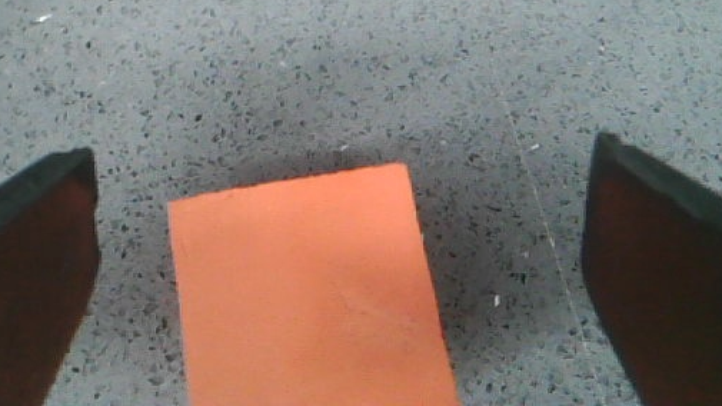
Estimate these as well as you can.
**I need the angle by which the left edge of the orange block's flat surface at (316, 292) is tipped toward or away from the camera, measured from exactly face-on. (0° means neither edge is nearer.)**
Toward by 6 degrees

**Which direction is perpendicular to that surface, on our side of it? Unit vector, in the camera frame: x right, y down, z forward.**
(0.16, -0.21, -0.96)

